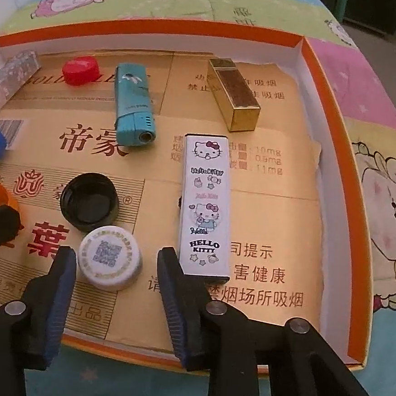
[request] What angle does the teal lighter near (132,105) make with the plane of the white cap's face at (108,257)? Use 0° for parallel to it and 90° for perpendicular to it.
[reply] 7°.
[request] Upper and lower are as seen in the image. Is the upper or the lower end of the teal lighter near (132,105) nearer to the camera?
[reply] Lower.
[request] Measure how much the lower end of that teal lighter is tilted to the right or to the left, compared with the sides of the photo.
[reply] 6° right.
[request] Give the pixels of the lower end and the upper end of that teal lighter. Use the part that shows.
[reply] (136,147) and (128,62)
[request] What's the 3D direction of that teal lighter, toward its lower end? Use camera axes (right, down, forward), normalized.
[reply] (0.18, 0.83, -0.52)
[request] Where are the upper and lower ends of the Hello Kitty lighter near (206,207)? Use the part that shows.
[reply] (206,133) and (201,280)
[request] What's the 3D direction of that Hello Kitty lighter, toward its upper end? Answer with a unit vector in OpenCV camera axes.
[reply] (0.04, -0.89, 0.45)
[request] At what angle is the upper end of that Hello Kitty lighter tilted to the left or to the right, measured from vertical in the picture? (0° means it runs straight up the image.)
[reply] 2° right.
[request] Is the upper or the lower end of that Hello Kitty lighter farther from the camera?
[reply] Upper.
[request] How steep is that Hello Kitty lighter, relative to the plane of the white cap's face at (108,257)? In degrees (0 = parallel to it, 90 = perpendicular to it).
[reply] 1°.
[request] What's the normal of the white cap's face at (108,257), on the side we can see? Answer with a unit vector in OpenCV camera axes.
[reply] (0.09, -0.44, -0.90)
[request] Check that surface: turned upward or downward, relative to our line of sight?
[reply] Up.
